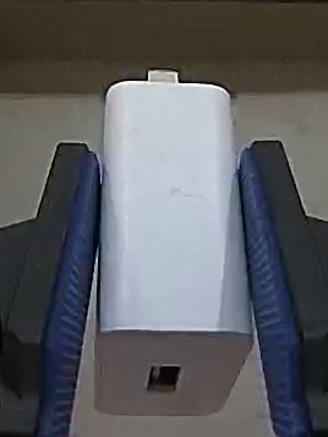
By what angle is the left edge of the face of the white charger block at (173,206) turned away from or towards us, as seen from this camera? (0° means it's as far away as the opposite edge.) towards us by 6 degrees
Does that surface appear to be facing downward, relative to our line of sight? no
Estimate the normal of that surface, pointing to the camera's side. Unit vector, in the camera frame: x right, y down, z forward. (0.08, -0.45, -0.89)
